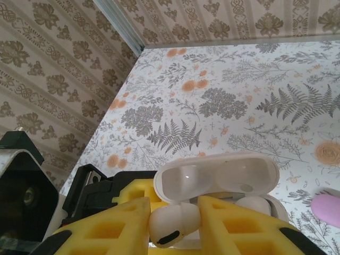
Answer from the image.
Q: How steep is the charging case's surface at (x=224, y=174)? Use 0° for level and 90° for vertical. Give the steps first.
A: Normal (right, down, forward): (-0.13, 0.17, -0.98)
Up: (-0.46, -0.47, -0.76)
Result: 44°
